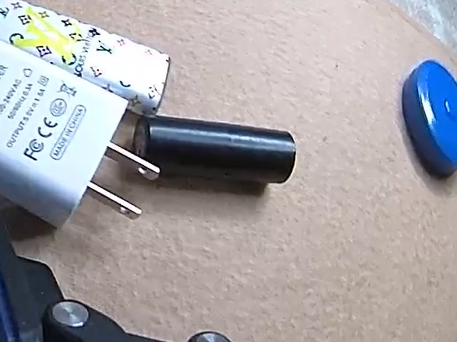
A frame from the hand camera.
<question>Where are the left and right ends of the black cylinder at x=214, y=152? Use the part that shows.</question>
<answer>x=134, y=138 and x=294, y=165</answer>
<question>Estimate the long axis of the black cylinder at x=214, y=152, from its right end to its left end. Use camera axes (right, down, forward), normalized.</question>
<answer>(-0.87, -0.14, -0.47)</answer>
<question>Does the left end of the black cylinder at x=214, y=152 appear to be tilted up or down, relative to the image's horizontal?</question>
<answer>Up.</answer>
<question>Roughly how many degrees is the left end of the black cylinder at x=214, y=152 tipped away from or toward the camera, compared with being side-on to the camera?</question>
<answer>27° toward the camera.</answer>
